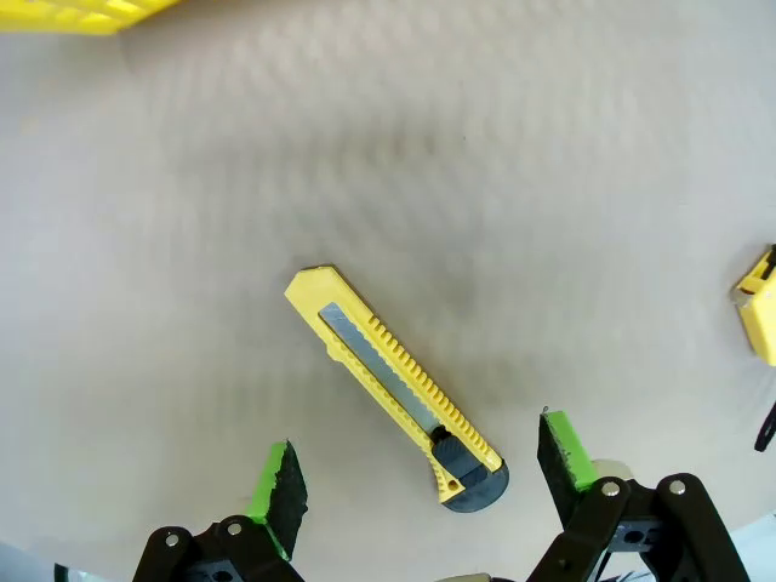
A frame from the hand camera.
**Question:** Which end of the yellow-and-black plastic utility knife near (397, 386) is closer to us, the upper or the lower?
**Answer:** The upper end.

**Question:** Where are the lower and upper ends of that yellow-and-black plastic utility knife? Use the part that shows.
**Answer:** (497, 499) and (300, 270)

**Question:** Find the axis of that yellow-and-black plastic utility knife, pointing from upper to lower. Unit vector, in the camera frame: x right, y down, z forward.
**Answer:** [0.61, 0.77, 0.19]

